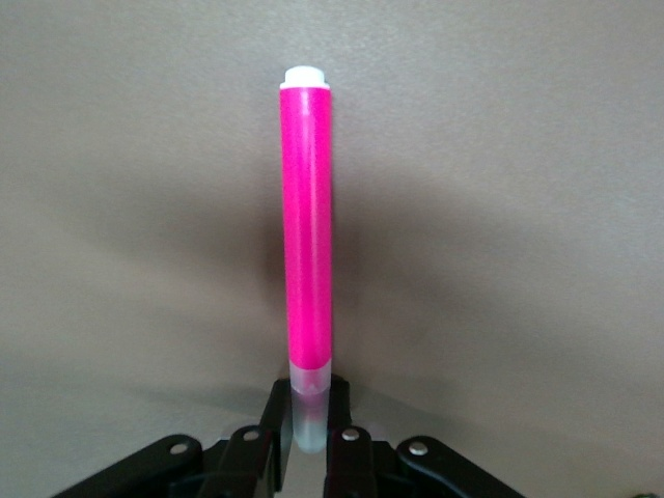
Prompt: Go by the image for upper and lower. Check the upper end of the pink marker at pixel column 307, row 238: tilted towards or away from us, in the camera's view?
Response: Towards

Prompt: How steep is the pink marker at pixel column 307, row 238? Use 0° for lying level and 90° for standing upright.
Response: 1 degree

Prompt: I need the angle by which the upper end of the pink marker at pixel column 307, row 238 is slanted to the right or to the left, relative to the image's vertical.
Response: 0 degrees

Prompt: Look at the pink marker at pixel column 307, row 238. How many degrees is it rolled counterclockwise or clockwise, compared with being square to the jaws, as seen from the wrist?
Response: 2 degrees CW

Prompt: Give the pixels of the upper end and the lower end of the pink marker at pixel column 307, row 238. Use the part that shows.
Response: column 306, row 66 and column 308, row 405

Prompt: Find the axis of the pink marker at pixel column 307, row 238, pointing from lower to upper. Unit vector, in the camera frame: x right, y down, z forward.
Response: x=0.01, y=-0.95, z=-0.31

